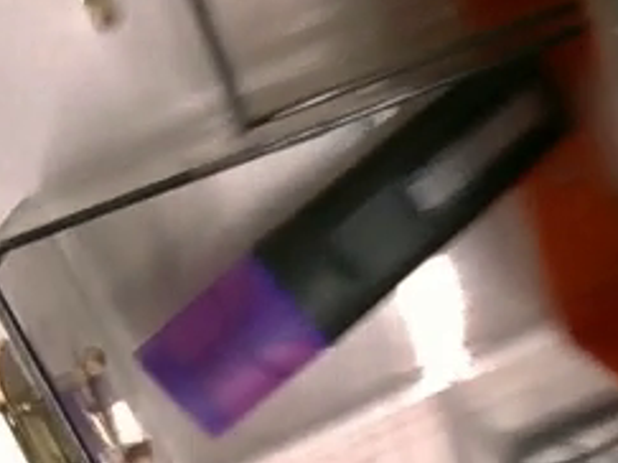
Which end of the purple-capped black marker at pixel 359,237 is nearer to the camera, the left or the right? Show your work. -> Ends: right 548,75; left 172,398
Axis, left to right (right, down, forward): [0.75, -0.64, 0.13]
Result: left
